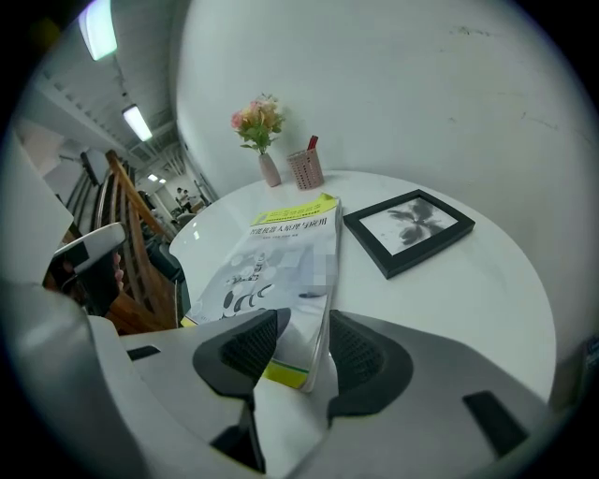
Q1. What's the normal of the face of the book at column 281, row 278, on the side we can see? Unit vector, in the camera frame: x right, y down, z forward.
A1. [-0.35, -0.73, -0.59]

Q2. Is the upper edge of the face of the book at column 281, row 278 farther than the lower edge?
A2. yes

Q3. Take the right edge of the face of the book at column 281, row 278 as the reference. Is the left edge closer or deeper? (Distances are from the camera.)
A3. deeper

